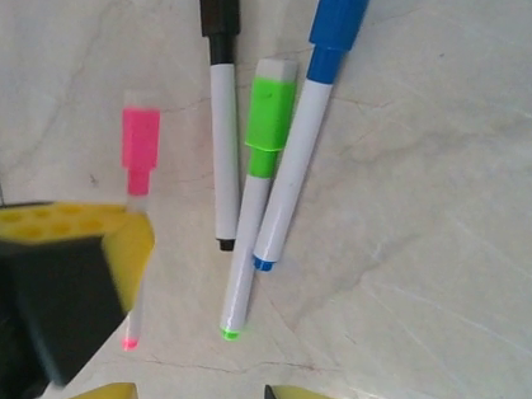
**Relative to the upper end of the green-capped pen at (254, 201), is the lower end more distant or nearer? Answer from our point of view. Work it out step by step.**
Ends: lower (227, 339); upper (281, 59)
Axis, upper to lower (right, down, forward): (-0.18, 0.92, 0.35)
Result: More distant

